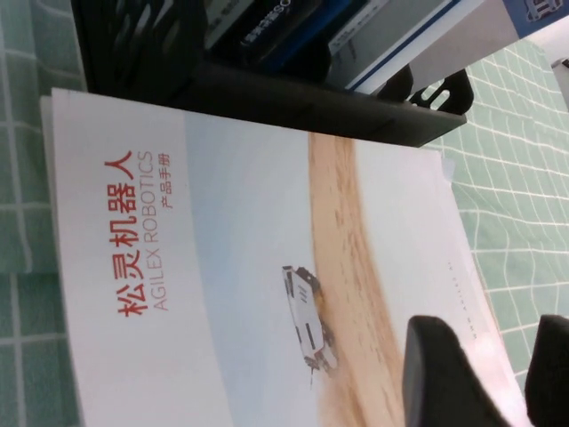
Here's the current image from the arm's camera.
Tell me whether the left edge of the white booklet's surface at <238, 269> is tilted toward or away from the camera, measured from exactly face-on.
toward
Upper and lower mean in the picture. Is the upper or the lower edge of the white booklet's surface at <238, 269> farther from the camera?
upper
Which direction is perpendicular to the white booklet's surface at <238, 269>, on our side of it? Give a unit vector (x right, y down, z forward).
[0.66, -0.34, -0.67]
